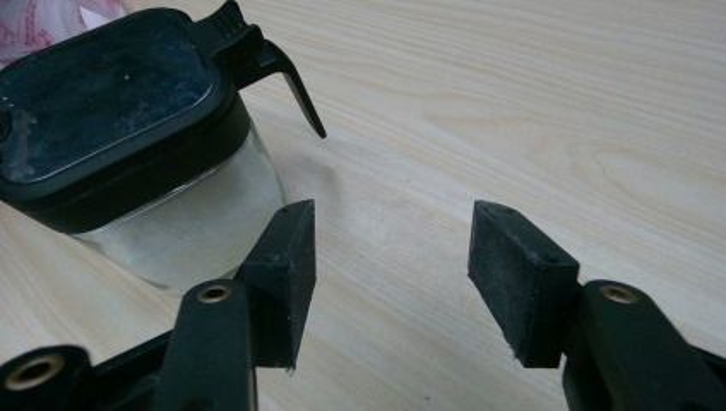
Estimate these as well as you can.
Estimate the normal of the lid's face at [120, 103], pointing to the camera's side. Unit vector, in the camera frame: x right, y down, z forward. (-0.09, -0.50, -0.86)
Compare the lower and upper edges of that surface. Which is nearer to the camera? The lower edge.
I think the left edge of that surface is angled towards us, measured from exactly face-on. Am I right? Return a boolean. False
